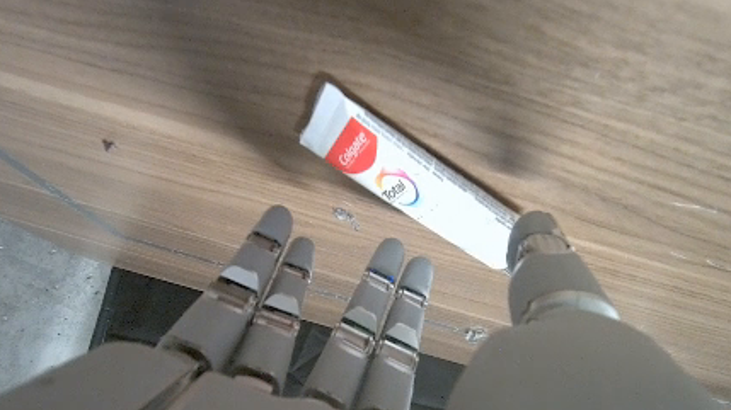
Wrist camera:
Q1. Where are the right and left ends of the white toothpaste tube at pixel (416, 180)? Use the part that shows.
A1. (519, 248) and (311, 110)

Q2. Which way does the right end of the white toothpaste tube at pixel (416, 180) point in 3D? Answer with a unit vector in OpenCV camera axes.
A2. (0.86, 0.46, 0.23)

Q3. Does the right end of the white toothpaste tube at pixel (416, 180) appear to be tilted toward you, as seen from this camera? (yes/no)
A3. no

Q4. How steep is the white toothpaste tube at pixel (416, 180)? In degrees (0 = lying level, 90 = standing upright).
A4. 6 degrees

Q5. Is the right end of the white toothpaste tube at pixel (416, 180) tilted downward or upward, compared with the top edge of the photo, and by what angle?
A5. 34 degrees down

